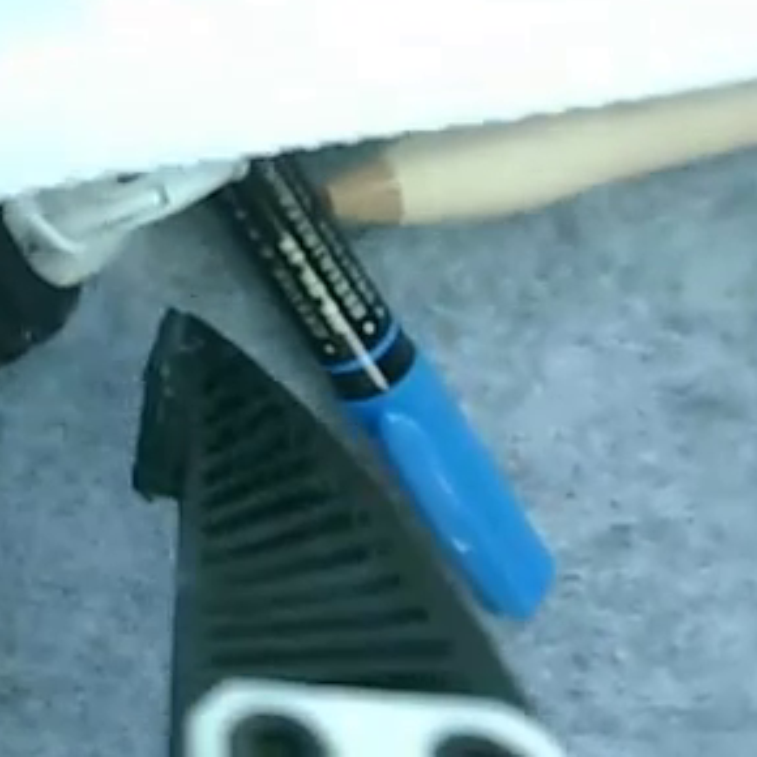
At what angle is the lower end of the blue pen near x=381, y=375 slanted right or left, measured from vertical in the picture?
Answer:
right by 34°
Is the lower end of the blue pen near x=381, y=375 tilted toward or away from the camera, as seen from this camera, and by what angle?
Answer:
away from the camera by 31°
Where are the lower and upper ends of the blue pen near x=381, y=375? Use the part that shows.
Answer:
x=540, y=609 and x=242, y=172
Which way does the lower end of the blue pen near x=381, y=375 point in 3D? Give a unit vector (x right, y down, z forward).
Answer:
x=0.46, y=0.73, z=0.50
